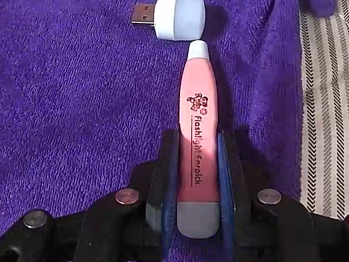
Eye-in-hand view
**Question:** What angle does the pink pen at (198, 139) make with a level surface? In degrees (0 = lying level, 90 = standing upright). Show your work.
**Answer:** Ends: upper (198, 40); lower (198, 238)
Axis, lower to upper (right, down, forward): [0.03, -0.96, 0.26]
Up: [-0.06, -0.24, -0.97]
Result: 1 degree

